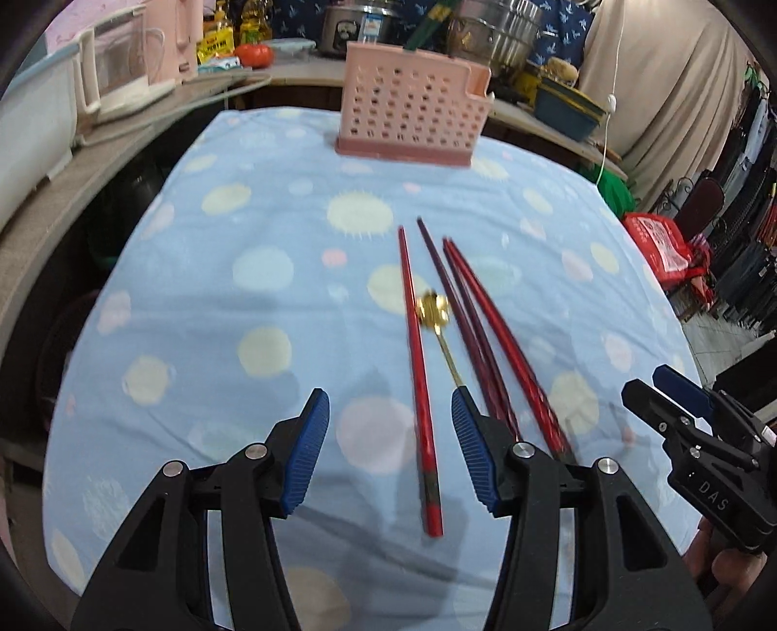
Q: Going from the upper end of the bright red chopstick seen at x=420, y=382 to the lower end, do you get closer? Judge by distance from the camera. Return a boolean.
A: True
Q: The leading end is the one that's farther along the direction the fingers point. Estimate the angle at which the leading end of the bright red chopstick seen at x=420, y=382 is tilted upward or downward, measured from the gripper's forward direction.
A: Upward by 40 degrees.
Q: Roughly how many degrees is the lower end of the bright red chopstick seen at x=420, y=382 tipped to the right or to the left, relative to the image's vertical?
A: To the right by 7 degrees.
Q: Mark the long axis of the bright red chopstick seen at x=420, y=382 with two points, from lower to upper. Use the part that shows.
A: x=435, y=537 and x=399, y=226
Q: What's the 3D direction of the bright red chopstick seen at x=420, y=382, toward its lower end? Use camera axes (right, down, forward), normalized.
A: [0.06, 0.83, -0.56]
